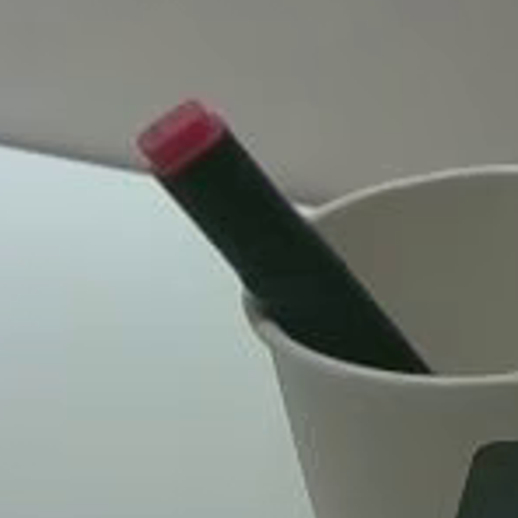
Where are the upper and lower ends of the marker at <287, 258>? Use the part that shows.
<162, 118> and <407, 391>
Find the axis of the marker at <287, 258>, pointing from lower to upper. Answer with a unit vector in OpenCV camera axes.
(-0.60, -0.69, -0.39)
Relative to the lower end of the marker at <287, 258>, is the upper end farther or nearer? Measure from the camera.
Nearer.
